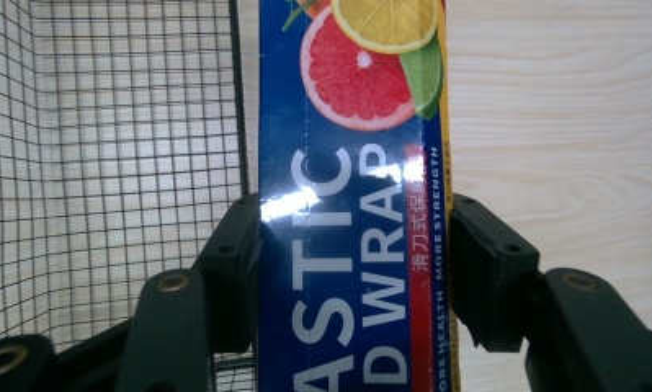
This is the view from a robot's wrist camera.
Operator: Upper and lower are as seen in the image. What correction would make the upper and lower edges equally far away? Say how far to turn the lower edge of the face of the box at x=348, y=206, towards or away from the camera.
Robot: turn it 5° away from the camera
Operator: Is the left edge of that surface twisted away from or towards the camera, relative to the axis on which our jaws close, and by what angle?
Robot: 1° away
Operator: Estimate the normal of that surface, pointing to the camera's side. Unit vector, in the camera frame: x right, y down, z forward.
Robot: x=0.00, y=-0.11, z=-0.99
